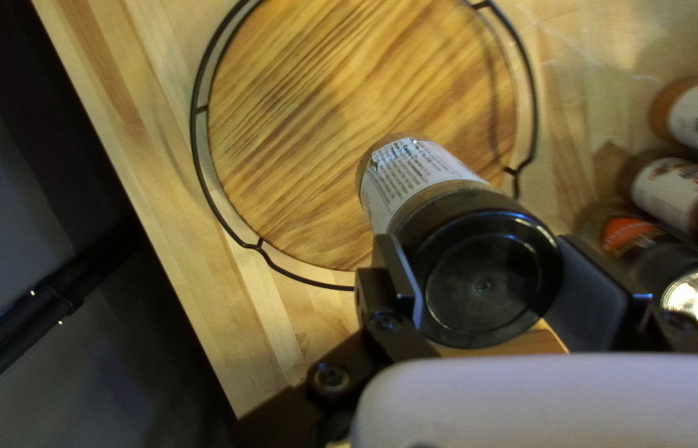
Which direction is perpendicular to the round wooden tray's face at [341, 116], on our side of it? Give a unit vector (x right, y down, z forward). x=0.00, y=0.38, z=-0.92
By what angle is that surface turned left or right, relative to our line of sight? 1° left
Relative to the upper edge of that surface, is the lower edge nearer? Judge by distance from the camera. No
